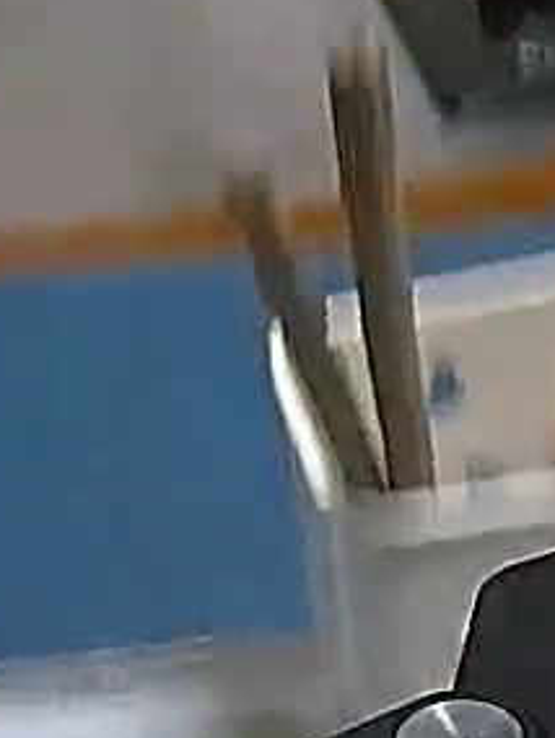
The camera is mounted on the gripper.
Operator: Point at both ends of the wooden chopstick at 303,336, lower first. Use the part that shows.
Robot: 373,498 and 237,171
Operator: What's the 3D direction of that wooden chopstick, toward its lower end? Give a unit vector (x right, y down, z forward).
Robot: (0.25, 0.58, 0.78)
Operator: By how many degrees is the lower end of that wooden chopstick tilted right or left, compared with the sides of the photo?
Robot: right by 23 deg
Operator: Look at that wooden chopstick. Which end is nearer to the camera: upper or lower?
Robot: the upper end
